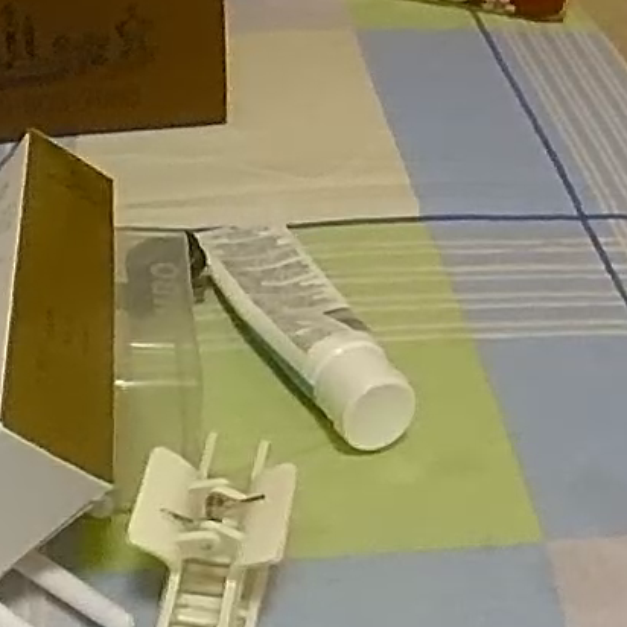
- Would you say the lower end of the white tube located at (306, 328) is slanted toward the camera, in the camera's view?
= Yes
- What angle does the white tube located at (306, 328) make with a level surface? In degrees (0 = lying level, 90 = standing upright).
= 11°
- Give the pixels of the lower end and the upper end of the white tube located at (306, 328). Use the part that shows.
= (399, 437) and (209, 221)
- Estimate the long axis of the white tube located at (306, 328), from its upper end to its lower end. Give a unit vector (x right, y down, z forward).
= [0.41, 0.45, -0.79]
